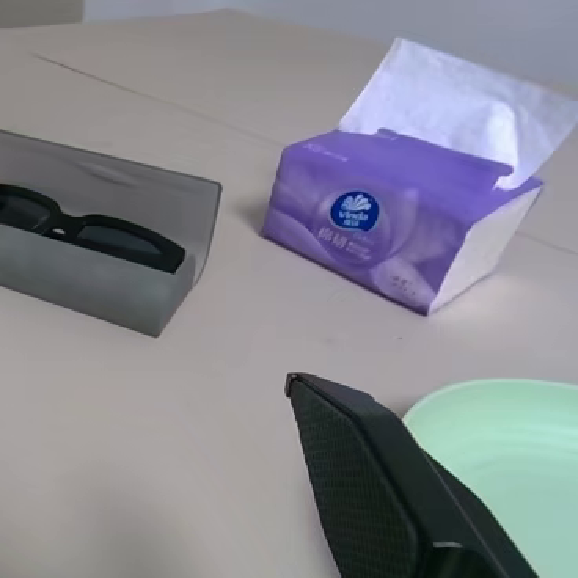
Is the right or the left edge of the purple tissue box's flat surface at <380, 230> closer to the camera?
right
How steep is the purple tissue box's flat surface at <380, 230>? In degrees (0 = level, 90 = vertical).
89 deg
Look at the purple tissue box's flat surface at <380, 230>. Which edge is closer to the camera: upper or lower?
upper
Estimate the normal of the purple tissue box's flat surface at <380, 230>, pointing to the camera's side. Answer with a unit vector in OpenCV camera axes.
x=-0.53, y=0.26, z=-0.81
